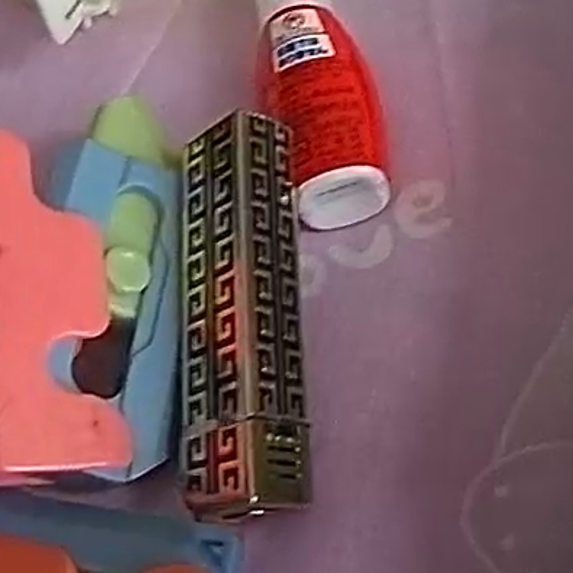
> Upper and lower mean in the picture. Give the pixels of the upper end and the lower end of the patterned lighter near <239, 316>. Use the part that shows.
<230, 111> and <248, 520>
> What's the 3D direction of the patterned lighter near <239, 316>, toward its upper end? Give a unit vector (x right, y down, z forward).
x=-0.06, y=-0.93, z=0.36
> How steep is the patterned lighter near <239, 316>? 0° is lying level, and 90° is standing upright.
8 degrees.
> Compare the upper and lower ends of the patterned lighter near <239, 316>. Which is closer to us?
Lower.
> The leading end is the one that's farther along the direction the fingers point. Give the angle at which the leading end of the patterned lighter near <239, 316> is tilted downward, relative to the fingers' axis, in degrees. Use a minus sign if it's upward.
-44
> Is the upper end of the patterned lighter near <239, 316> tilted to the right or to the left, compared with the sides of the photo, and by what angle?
2 degrees left.
